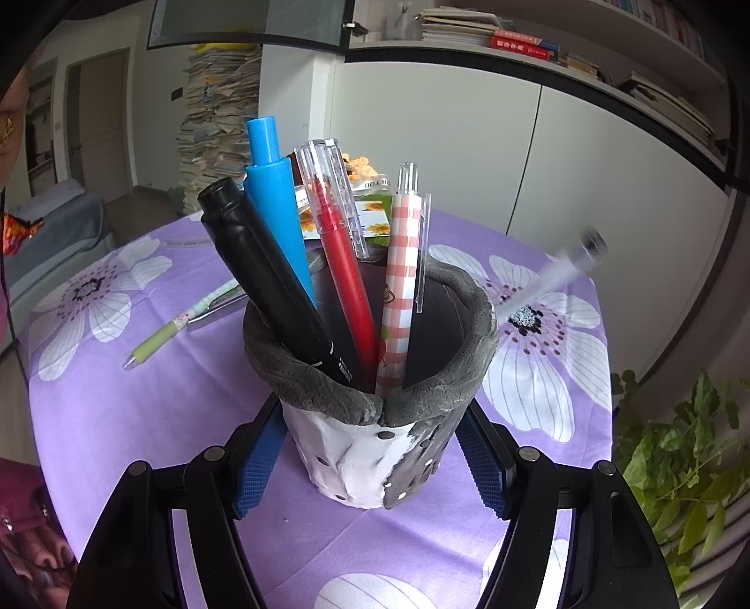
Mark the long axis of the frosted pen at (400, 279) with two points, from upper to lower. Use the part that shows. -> (411, 162) and (387, 397)
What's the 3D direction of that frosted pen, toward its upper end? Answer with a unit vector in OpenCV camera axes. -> x=0.09, y=-0.99, z=-0.10
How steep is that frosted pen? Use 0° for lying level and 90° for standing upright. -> 59°.
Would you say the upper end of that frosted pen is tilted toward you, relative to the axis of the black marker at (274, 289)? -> No.
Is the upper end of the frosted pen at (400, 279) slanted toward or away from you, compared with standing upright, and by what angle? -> 31° away.
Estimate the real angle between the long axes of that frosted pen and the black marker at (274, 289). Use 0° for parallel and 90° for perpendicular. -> 39°.
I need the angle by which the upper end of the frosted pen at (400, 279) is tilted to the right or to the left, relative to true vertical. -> 5° left.
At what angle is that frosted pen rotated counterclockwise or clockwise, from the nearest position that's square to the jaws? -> 5° CW.
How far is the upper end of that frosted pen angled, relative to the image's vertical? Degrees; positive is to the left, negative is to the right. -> -6
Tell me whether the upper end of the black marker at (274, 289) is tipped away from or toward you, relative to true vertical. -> Away.
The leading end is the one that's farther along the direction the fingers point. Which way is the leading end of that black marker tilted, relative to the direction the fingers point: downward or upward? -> Down.
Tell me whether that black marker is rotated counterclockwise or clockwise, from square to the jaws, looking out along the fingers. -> CCW.
